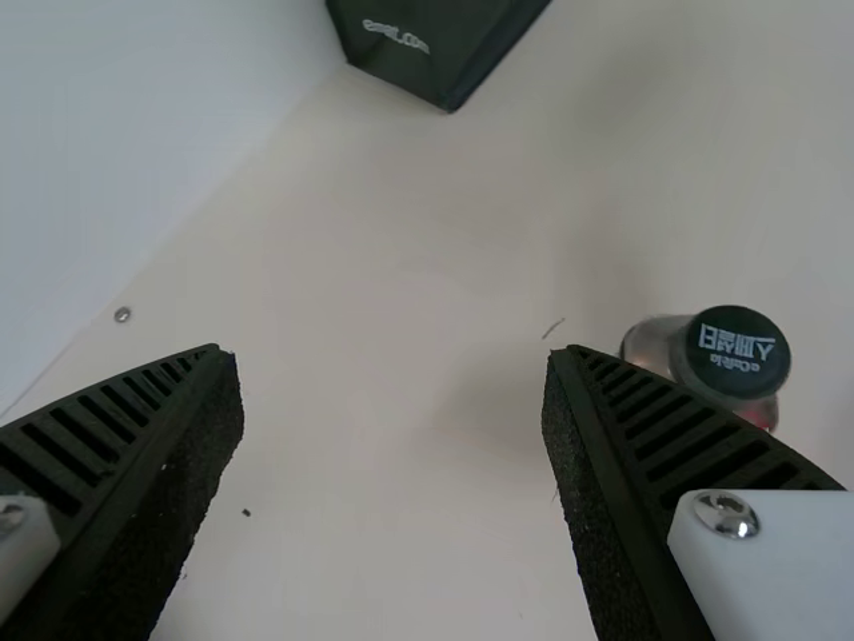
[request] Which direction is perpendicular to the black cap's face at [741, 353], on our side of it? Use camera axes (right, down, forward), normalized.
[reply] [-0.18, -0.33, -0.93]
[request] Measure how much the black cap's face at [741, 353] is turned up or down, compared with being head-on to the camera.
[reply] 17° up
